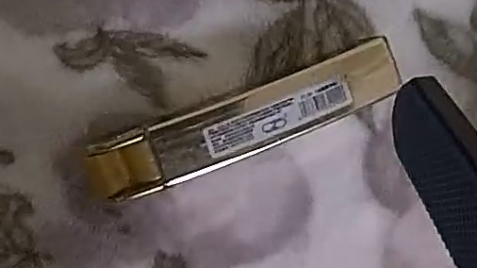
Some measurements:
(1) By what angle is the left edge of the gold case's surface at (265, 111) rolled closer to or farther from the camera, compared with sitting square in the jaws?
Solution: closer by 2 deg
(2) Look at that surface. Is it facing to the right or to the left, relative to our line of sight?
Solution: right
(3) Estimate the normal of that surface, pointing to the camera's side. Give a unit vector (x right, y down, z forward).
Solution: (0.16, 0.11, -0.98)
